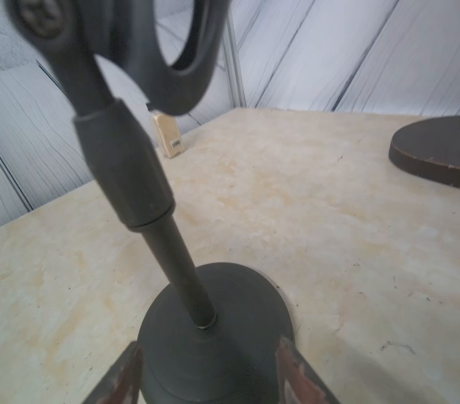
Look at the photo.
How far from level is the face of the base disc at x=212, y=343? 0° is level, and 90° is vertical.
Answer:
3 degrees
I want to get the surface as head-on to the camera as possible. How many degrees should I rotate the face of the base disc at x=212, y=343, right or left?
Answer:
Turn it 13 degrees right
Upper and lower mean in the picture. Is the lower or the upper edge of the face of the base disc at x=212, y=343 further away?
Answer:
The upper edge
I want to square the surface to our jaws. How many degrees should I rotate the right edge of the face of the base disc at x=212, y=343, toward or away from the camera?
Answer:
Turn it 12 degrees away from the camera
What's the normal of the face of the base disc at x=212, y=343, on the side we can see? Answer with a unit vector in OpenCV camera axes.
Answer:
[-0.16, -0.82, -0.54]
